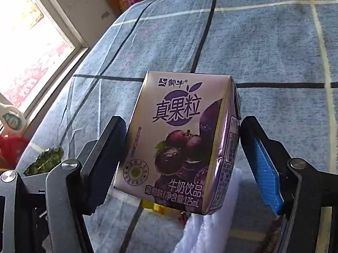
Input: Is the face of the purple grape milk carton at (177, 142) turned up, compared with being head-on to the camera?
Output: yes
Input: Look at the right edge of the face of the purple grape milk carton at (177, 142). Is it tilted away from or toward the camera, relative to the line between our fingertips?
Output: toward
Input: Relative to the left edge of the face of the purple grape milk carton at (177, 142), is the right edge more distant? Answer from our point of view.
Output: no
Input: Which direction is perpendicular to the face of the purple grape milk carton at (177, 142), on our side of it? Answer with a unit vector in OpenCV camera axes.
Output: (-0.38, -0.27, -0.89)
